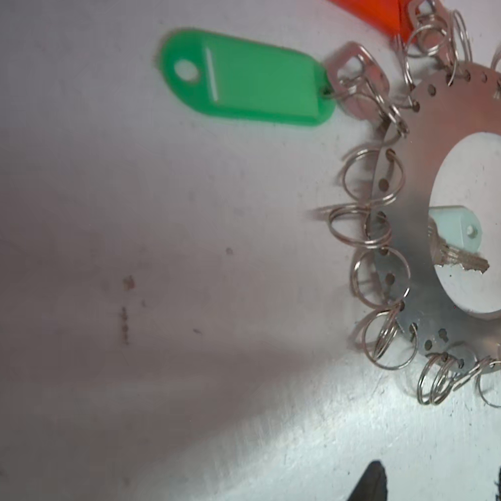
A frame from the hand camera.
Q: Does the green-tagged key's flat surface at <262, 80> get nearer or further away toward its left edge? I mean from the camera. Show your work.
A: Normal (right, down, forward): (0.09, -0.01, -1.00)
Result: nearer
